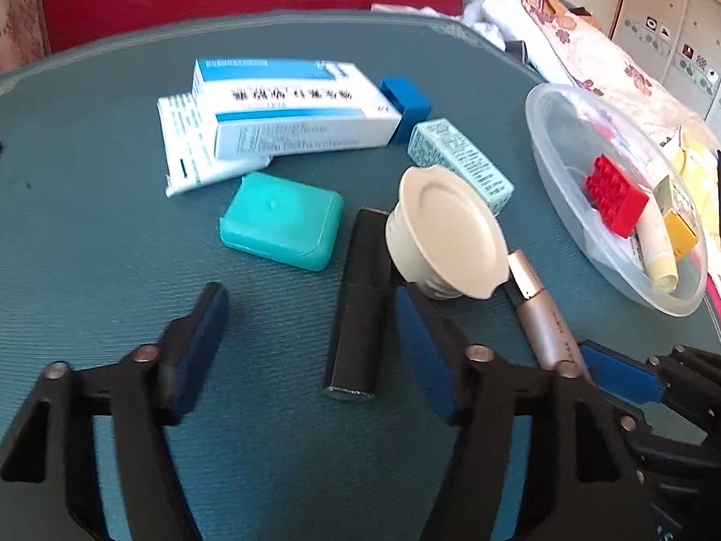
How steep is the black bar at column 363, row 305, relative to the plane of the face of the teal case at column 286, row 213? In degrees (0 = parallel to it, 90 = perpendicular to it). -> 2°.
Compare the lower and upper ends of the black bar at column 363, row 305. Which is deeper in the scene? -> The upper end.
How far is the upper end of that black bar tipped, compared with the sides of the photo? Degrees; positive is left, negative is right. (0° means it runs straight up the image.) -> -7
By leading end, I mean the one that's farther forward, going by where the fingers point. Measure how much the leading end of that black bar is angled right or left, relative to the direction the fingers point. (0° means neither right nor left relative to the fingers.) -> 14° right.
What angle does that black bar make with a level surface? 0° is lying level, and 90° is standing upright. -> 0°.
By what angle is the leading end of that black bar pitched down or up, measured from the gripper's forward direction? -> 32° up.
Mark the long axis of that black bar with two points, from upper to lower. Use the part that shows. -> column 373, row 209 and column 348, row 399
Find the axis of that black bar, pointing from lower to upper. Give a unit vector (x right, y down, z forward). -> (0.10, -0.84, 0.53)
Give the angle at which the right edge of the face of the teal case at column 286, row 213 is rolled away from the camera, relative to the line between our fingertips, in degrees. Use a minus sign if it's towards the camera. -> 3
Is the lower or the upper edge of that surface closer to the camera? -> The lower edge.
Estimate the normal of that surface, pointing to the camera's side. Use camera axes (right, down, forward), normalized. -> (0.19, -0.48, -0.86)
